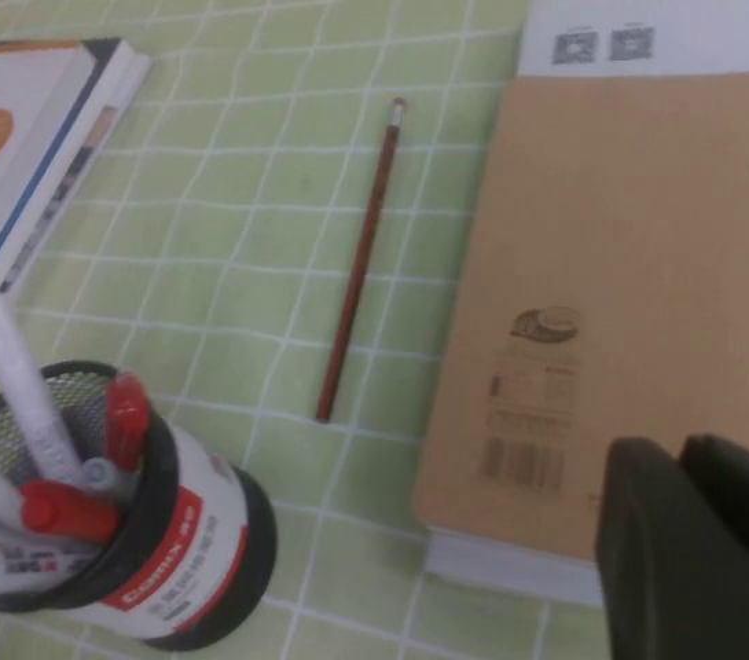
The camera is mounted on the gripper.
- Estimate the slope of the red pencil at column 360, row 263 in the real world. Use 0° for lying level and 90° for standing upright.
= 1°.
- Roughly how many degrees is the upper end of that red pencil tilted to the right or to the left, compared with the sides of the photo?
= To the right by 14°.
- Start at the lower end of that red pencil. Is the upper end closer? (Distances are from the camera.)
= No.
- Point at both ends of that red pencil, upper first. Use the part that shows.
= column 400, row 98 and column 322, row 421
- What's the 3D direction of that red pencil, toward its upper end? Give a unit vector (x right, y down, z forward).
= [0.20, -0.88, 0.42]
